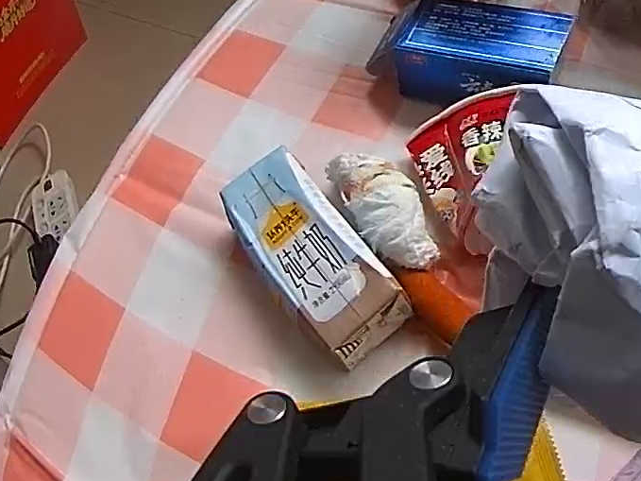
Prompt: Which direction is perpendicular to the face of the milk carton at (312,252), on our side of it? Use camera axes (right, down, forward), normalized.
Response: (-0.33, -0.47, -0.82)

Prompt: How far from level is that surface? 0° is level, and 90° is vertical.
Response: 7°.

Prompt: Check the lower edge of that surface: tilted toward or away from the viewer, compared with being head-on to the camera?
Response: Toward.

